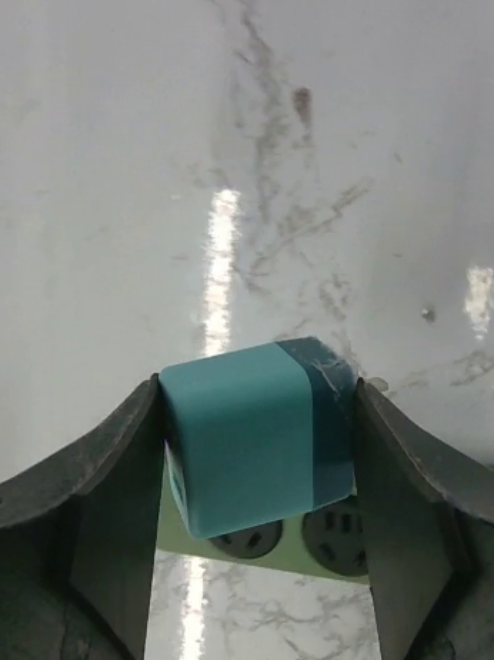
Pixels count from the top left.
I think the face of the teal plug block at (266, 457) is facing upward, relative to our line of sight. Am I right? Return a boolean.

False

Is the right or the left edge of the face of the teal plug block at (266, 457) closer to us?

Left

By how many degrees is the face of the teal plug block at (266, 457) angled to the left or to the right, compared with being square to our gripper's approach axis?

Right by 16 degrees

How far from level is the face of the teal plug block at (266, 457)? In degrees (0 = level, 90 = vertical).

29 degrees

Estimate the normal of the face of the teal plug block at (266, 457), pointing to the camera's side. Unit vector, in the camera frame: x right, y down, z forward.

(0.20, 0.30, -0.93)

